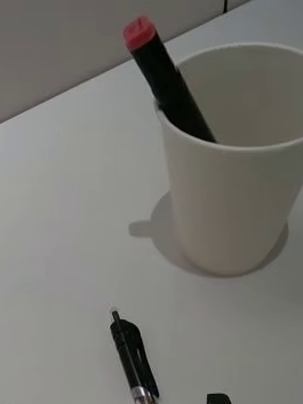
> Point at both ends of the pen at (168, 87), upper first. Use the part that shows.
(129, 23) and (205, 147)
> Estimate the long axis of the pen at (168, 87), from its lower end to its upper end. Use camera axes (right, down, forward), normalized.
(-0.47, -0.54, -0.70)
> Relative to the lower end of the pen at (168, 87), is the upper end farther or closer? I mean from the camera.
closer
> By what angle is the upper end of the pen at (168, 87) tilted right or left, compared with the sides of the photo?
32 degrees left
